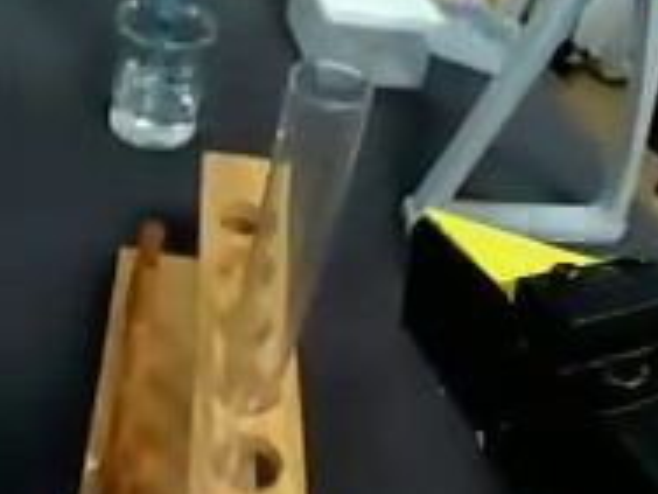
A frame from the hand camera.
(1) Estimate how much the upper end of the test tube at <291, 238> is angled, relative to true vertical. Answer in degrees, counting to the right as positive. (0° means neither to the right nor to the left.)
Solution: -2
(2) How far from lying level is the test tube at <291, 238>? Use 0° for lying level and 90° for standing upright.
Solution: 88°
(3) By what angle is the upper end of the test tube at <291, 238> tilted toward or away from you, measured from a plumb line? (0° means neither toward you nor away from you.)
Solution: away from me by 1°
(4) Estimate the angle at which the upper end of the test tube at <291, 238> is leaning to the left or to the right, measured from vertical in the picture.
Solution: to the right by 16°
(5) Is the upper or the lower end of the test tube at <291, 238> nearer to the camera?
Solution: the upper end
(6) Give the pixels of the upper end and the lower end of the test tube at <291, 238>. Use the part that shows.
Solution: <335, 63> and <239, 409>
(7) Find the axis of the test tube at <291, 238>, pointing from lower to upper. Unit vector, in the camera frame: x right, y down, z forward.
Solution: x=0.22, y=-0.74, z=-0.64
